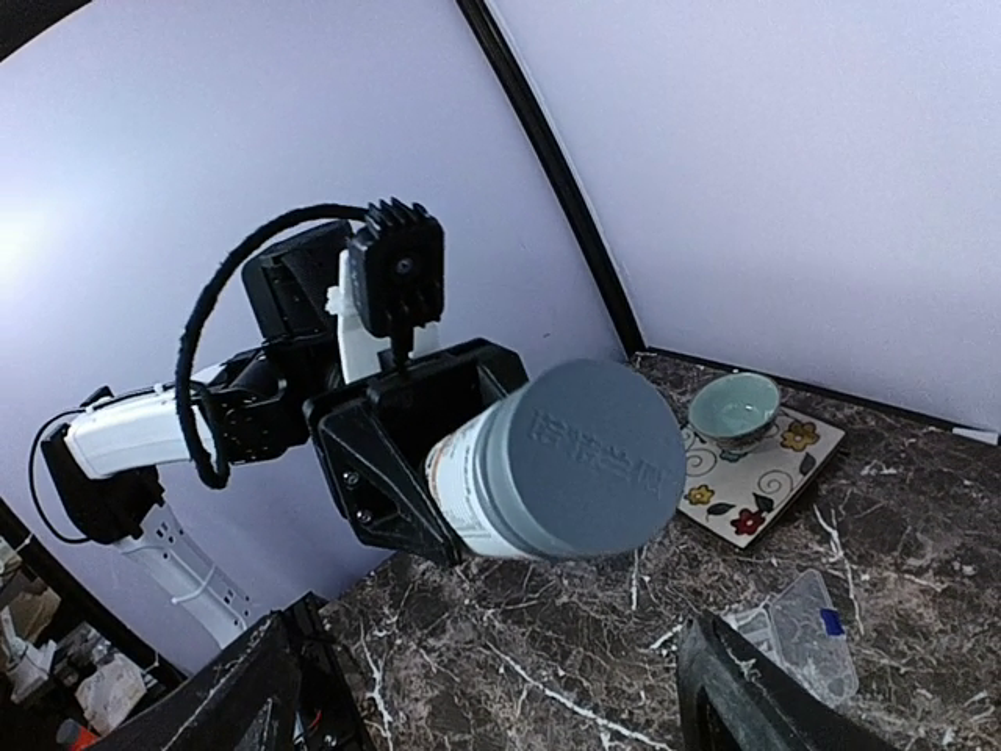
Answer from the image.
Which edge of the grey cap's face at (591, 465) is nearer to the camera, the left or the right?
Left
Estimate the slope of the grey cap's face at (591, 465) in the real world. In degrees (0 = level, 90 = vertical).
58°
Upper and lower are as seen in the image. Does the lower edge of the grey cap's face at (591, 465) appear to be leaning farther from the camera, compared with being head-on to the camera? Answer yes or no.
No
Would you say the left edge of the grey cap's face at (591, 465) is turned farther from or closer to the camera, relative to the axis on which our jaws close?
Closer
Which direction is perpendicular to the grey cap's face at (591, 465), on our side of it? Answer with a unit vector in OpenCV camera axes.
x=0.28, y=-0.33, z=-0.90
